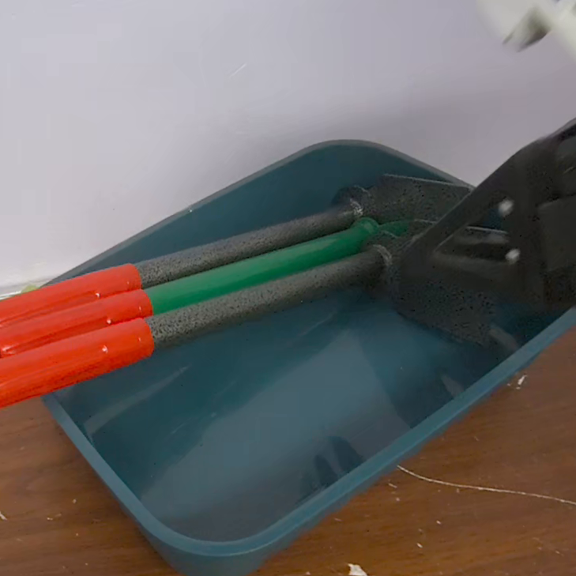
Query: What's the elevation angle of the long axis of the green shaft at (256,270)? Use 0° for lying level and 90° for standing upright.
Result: 12 degrees.
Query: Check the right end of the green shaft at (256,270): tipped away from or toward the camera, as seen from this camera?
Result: Away from the camera.
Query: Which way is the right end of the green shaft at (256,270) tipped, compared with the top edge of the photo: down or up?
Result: Up.
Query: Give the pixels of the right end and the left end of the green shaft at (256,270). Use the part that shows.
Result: (379,234) and (148,302)
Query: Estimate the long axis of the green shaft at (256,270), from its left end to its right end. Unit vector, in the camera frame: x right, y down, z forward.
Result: (0.68, -0.18, 0.71)
